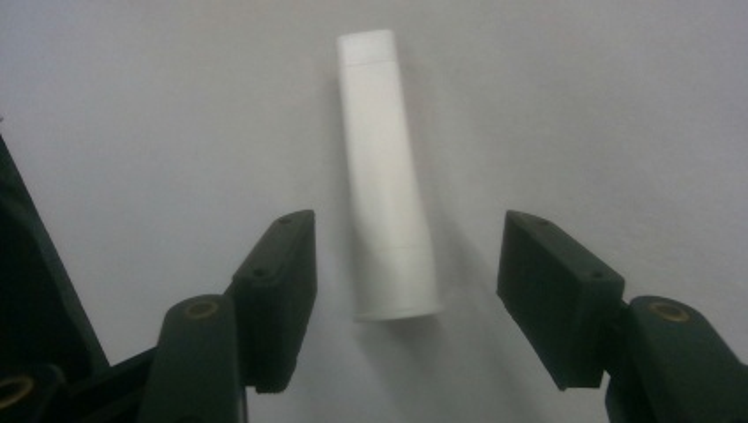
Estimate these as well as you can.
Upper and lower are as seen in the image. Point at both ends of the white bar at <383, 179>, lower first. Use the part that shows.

<402, 317> and <363, 32>

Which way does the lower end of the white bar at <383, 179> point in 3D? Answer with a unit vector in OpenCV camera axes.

[0.12, 0.96, -0.26]

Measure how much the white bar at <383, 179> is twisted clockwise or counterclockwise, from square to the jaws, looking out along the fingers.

CCW by 9°.

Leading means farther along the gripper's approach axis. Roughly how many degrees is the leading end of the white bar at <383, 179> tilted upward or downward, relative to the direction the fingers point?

Up by 57°.

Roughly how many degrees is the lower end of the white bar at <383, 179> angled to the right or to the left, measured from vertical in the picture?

Right by 8°.

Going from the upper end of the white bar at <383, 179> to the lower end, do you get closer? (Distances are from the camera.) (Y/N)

Y

